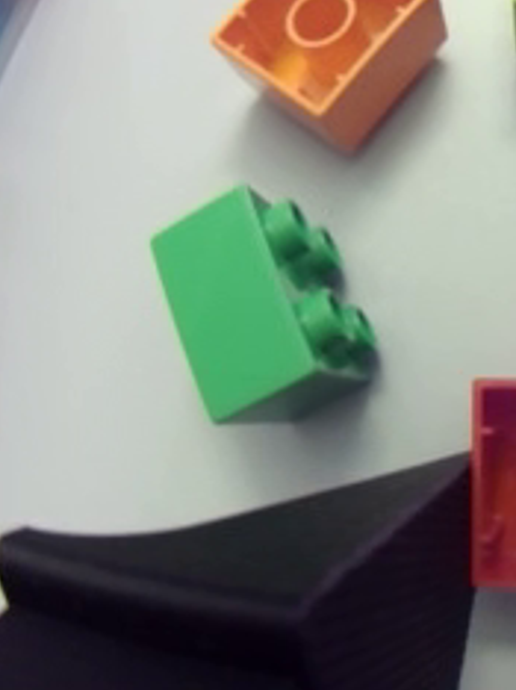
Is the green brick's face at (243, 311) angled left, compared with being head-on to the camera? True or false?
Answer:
True.
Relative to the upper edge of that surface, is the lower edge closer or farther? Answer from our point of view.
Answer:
Closer.
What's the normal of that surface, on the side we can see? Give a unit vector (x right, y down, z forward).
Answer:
(-0.41, -0.10, -0.91)
